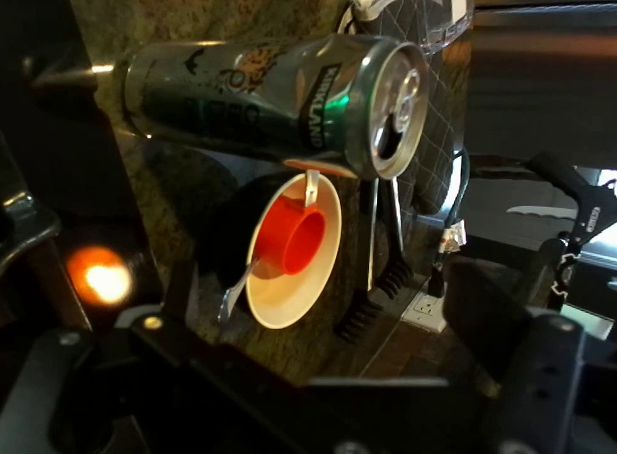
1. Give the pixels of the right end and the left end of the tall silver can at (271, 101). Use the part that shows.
(425, 118) and (122, 84)
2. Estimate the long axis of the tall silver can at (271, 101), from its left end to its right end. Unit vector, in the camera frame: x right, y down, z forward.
[0.84, 0.26, -0.48]
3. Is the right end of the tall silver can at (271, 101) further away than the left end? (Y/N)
N
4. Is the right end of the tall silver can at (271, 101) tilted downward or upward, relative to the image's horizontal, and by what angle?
Downward by 7°
